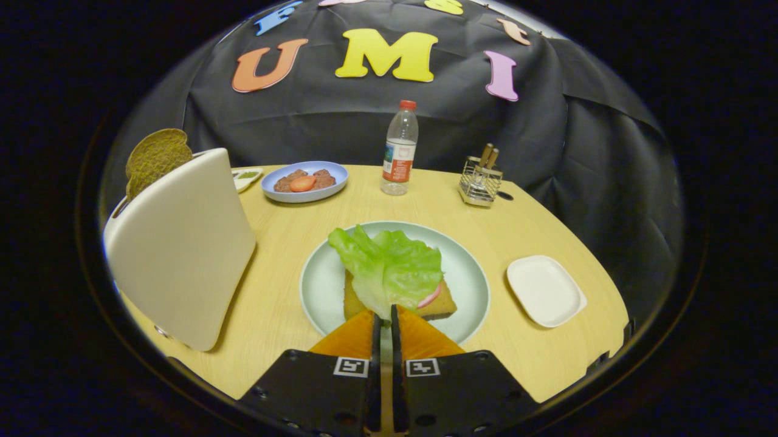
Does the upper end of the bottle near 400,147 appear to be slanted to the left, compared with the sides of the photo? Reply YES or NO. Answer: NO
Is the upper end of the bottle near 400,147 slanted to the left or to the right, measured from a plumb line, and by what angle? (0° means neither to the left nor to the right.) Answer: 1° to the right
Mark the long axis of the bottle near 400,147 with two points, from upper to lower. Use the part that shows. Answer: 408,100 and 393,195
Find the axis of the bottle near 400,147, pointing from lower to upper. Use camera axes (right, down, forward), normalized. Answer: (0.11, -0.88, -0.47)
